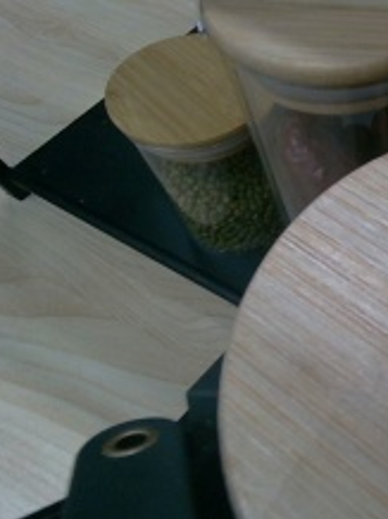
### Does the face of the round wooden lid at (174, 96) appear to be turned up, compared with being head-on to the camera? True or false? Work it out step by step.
Normal (right, down, forward): (-0.30, -0.45, -0.84)
Result: true

